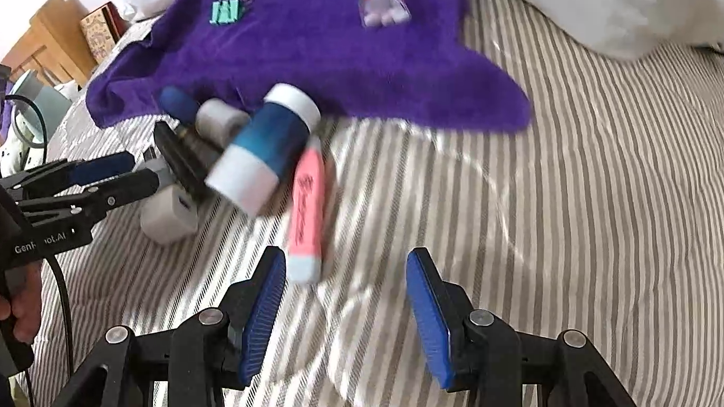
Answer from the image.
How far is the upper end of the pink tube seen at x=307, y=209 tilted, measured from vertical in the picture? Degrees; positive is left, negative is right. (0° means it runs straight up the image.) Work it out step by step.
Ends: upper x=312, y=135; lower x=302, y=283
Result: -4
